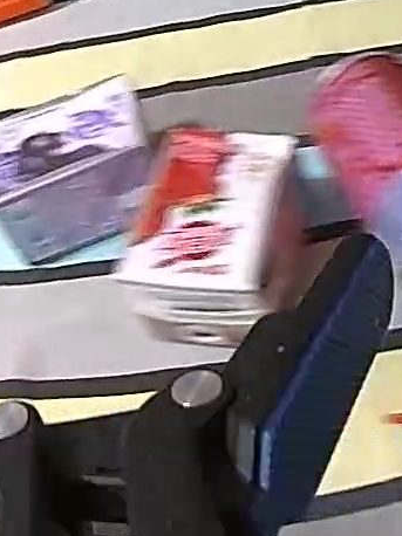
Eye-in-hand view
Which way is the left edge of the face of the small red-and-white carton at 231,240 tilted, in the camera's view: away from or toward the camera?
Away.
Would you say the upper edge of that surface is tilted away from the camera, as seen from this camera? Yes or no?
Yes.
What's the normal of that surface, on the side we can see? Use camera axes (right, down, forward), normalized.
x=-0.25, y=-0.65, z=-0.72
